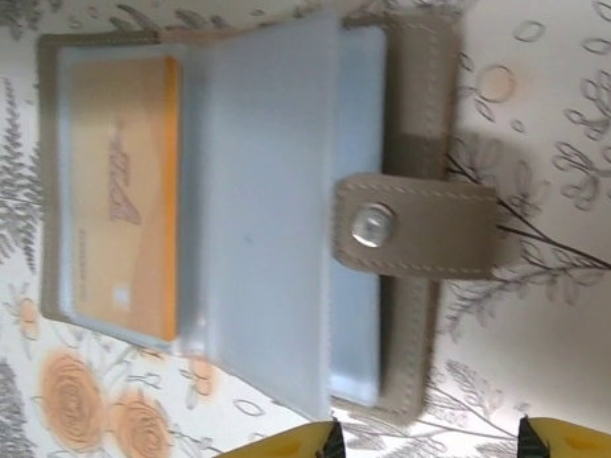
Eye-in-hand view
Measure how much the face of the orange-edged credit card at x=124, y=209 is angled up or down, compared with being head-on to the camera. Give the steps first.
Normal (right, down, forward): [-0.62, 0.03, -0.78]
Result: Down by 1°.

